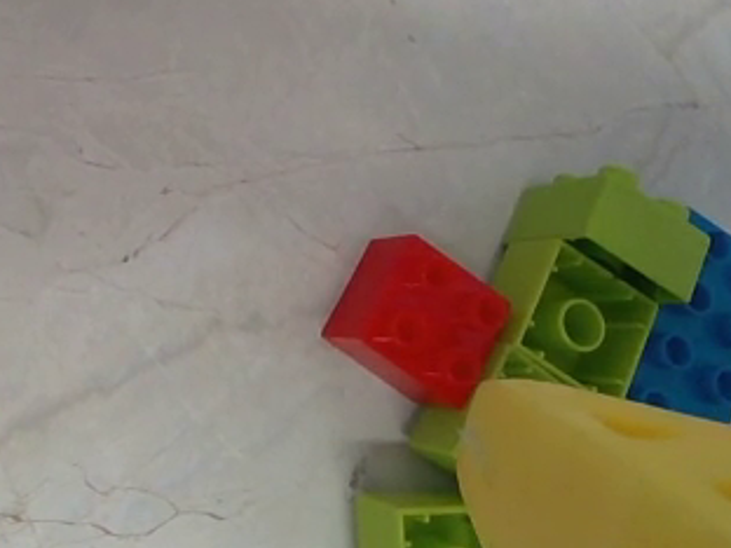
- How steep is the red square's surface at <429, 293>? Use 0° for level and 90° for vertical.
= 2 deg
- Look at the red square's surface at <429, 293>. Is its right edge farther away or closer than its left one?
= Farther away
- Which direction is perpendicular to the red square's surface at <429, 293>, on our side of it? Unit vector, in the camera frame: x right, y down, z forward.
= x=0.48, y=-0.04, z=-0.87
